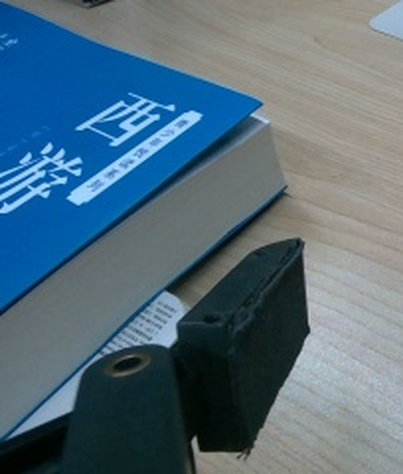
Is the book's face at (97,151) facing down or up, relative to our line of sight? Up.
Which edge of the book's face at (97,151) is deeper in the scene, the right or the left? Left.
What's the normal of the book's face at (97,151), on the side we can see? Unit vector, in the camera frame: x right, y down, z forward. (-0.39, -0.61, -0.69)
